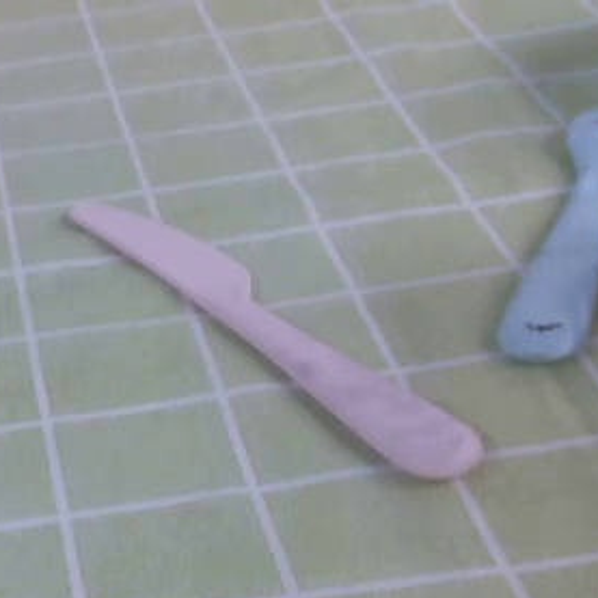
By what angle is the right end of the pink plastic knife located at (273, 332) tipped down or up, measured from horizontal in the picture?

38 deg down.

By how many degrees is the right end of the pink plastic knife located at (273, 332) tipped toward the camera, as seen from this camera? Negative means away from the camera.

45

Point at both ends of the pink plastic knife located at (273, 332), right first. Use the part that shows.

(464, 478) and (87, 187)

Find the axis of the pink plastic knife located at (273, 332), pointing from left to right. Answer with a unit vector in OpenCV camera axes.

x=0.58, y=0.43, z=-0.69

